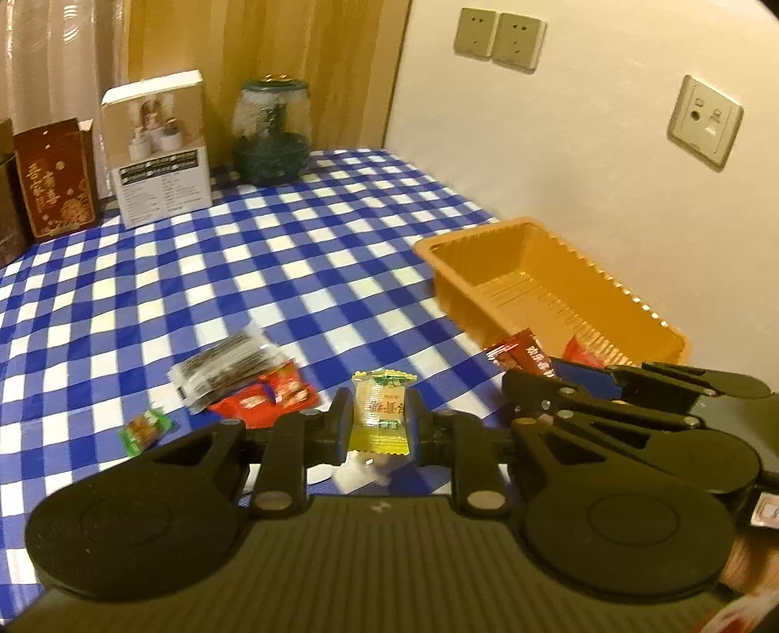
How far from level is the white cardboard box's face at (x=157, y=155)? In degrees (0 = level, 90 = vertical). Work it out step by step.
Normal (right, down, forward): x=0.53, y=0.64, z=-0.56
Up: x=0.17, y=-0.71, z=-0.68
Result: 89 degrees
